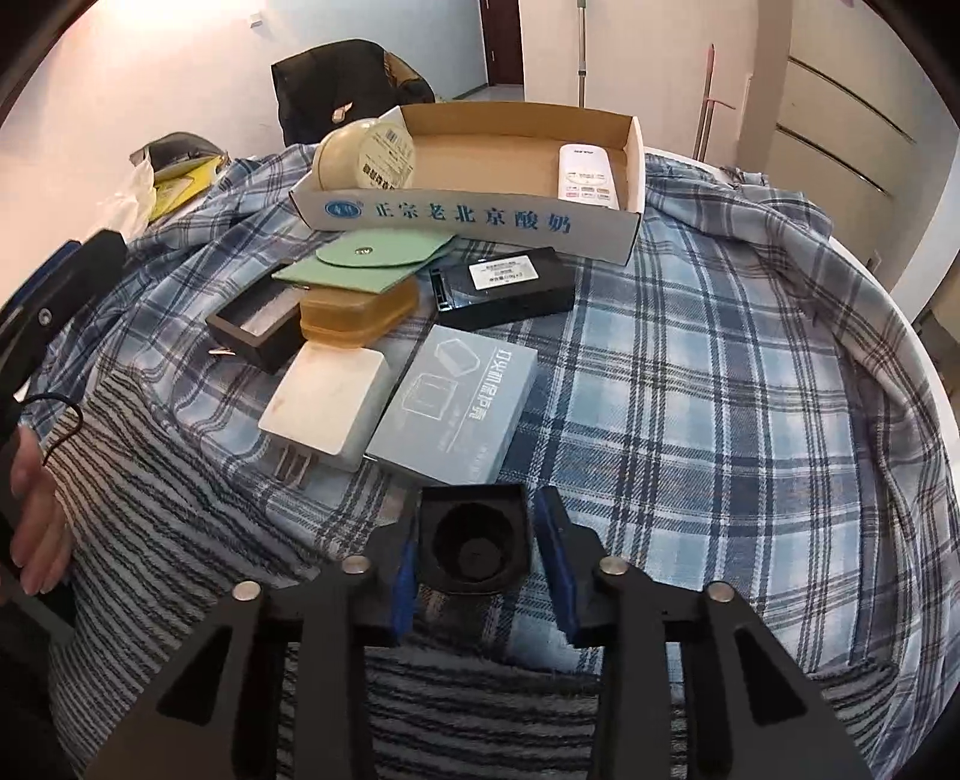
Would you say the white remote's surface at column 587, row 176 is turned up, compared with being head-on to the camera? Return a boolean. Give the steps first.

Normal (right, down, forward): (-0.12, -0.50, -0.86)
Result: true

